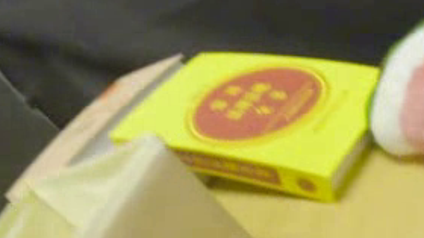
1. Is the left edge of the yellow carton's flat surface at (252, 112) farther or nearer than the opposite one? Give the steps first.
Normal (right, down, forward): [-0.33, -0.73, -0.60]
Result: farther
